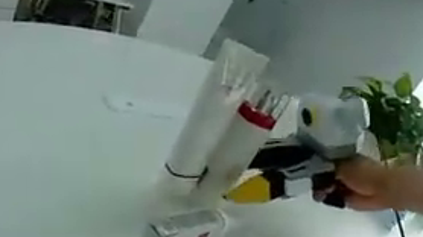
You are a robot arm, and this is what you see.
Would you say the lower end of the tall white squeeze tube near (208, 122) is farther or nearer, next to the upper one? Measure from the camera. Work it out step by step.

Ends: lower (169, 199); upper (248, 48)
Axis, upper to lower (right, down, forward): [-0.44, 0.85, 0.29]
Result: Farther.

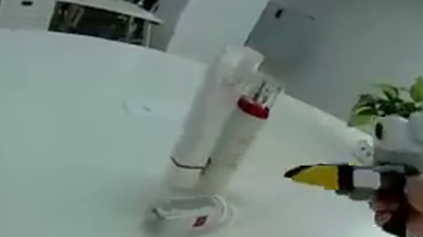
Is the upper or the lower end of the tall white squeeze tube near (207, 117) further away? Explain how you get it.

Ends: upper (242, 45); lower (174, 191)
Axis, lower to upper (right, down, forward): [0.40, -0.87, -0.29]
Result: Lower.

